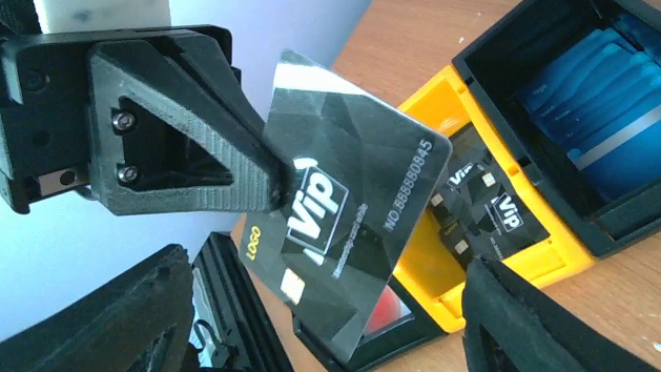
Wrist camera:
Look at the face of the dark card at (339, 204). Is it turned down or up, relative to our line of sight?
down

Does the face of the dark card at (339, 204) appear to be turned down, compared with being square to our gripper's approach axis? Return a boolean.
false

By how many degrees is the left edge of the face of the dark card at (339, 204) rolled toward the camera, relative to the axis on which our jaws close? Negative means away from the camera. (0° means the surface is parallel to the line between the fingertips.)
-37

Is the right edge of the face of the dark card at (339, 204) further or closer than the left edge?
closer

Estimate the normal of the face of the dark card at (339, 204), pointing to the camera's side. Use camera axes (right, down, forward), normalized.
x=-0.61, y=0.31, z=-0.73

